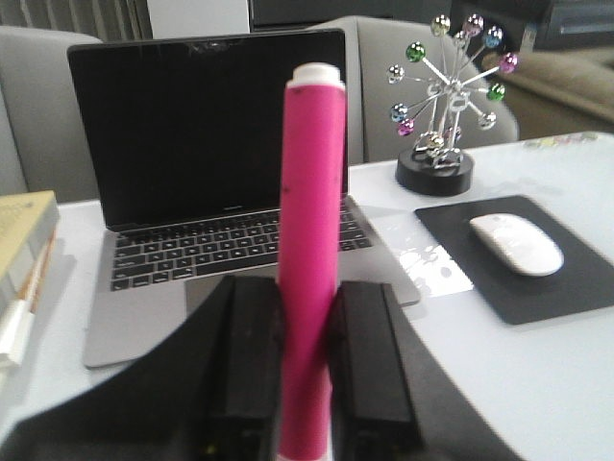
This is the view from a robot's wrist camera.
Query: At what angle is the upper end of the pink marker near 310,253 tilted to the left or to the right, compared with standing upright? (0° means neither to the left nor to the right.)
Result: 0°
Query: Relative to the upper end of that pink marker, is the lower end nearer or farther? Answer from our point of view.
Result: farther
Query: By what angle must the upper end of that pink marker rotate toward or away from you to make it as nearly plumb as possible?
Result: turn it 25° toward me
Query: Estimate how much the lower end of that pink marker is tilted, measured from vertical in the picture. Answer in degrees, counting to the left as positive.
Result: 2
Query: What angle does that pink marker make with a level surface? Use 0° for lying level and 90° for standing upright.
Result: 65°
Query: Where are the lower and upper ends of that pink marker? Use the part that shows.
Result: 303,460 and 317,63
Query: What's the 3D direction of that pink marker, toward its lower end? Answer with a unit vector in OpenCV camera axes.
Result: [-0.03, 0.99, 0.16]
